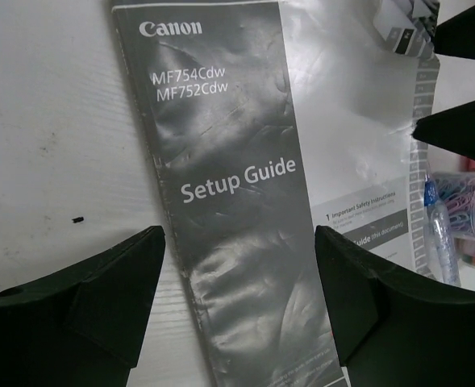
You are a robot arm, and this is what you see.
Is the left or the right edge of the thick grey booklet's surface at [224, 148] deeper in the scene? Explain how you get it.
Normal (right, down, forward): x=0.42, y=0.07, z=-0.91
Result: Right

